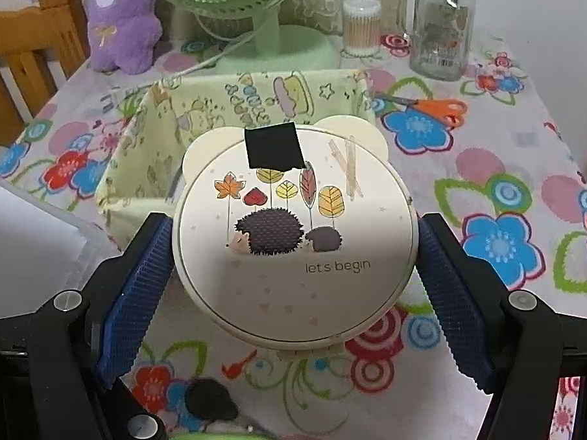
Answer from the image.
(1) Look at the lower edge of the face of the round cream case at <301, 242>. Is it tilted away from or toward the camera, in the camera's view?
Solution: Toward.
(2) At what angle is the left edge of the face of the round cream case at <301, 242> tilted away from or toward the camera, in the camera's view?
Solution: 0°.
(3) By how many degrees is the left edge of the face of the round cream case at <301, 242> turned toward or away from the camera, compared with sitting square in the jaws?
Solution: Away by 2°.
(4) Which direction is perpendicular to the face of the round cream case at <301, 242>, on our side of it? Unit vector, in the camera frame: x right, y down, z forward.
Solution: (-0.03, -0.40, -0.91)
